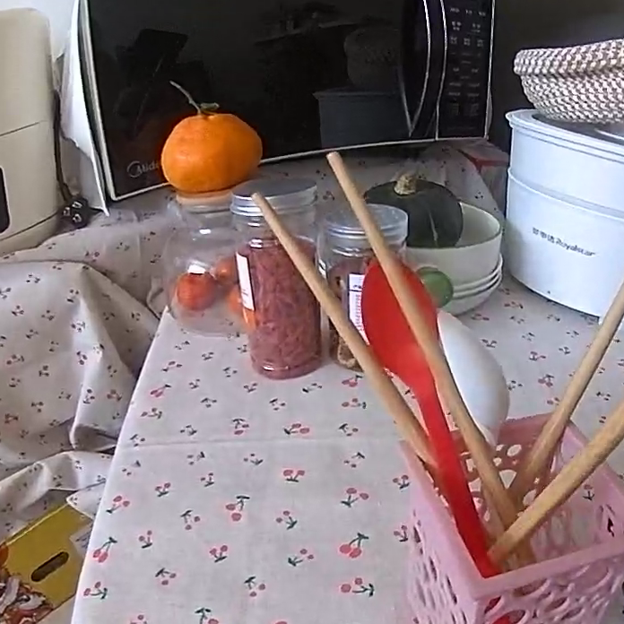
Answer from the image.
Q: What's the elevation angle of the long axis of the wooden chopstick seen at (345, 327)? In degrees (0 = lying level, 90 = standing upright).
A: 49 degrees.
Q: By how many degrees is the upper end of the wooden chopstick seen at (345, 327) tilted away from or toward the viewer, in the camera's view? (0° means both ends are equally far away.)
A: 1 degree away.
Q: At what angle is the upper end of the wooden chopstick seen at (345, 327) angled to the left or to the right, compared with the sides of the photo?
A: 33 degrees left.
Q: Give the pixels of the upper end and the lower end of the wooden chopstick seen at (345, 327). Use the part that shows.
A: (255, 193) and (433, 465)
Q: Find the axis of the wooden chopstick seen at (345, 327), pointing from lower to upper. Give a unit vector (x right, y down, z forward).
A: [-0.55, -0.83, 0.07]
